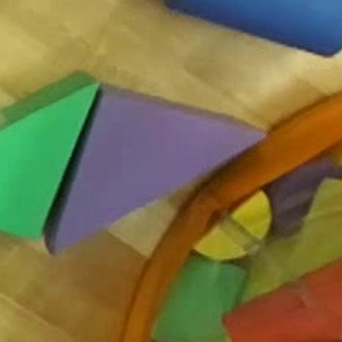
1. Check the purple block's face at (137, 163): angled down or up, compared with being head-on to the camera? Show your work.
Normal (right, down, forward): [0.30, 0.31, -0.90]
Result: down
